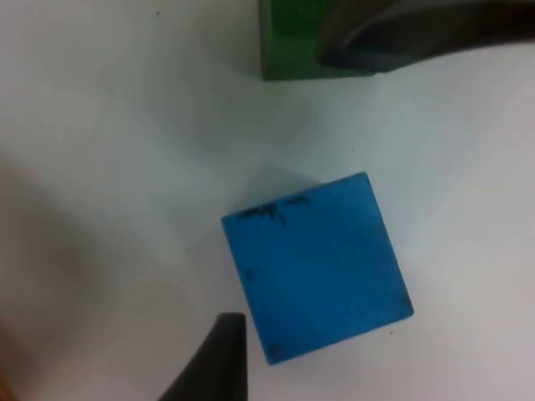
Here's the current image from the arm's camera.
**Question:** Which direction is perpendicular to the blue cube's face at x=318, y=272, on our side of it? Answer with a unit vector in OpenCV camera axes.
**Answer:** (0.07, -0.07, -1.00)

